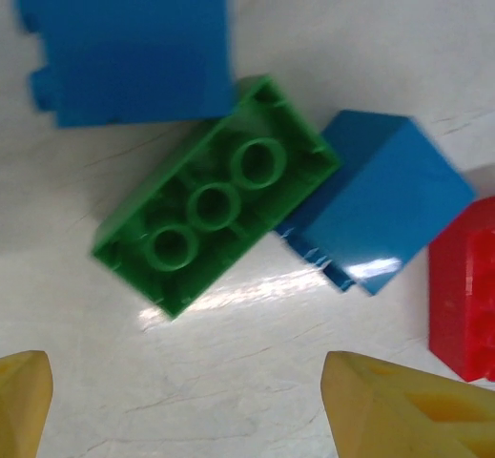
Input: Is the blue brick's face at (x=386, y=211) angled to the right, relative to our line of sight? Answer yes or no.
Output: yes
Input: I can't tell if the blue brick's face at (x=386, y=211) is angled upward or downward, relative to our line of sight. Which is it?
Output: down
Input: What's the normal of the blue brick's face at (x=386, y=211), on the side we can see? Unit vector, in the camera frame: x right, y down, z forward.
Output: x=0.26, y=0.34, z=-0.90
